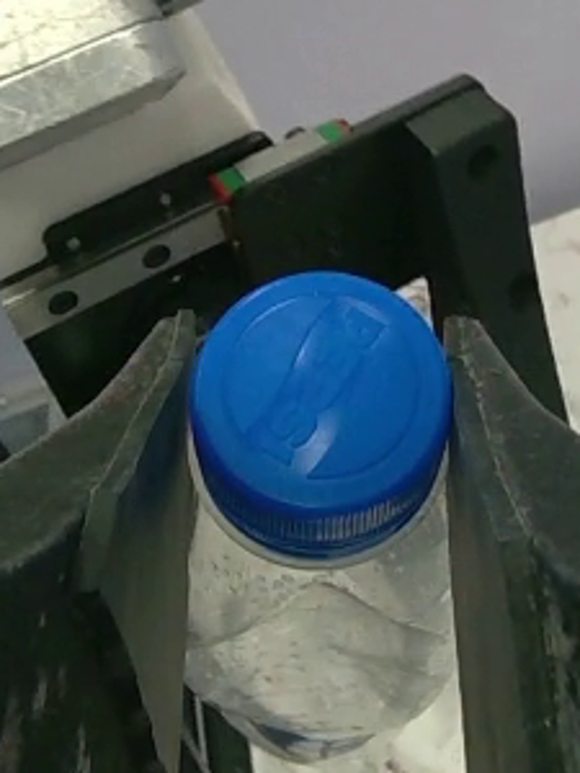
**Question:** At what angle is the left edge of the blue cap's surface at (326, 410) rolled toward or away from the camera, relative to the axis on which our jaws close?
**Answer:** 0 deg.

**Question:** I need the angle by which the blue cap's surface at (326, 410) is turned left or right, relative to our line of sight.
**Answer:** Left by 4 deg.

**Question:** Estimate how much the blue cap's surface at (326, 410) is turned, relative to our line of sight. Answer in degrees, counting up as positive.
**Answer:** 24

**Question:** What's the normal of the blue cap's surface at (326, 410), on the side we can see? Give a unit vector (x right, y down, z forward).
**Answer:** x=-0.09, y=-0.43, z=-0.90

